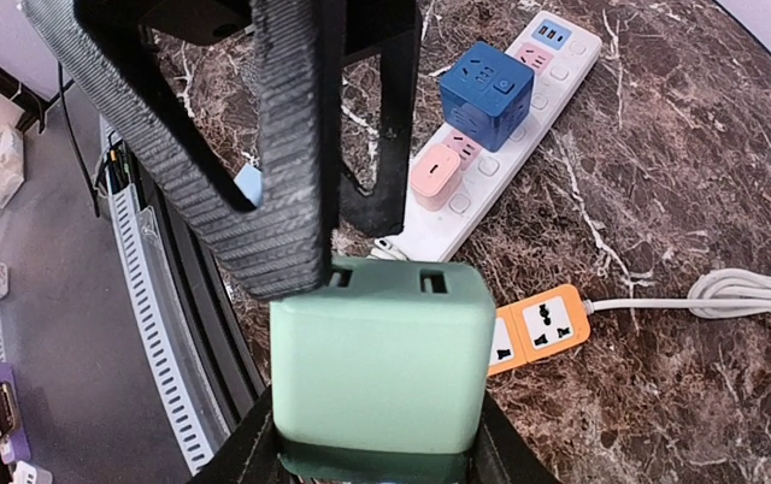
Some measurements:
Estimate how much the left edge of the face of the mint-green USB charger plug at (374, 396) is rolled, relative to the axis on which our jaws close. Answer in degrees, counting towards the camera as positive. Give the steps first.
Normal (right, down, forward): (-0.04, 0.22, -0.98)
Line between the fingertips: (1.00, -0.01, 0.02)
Result: -3
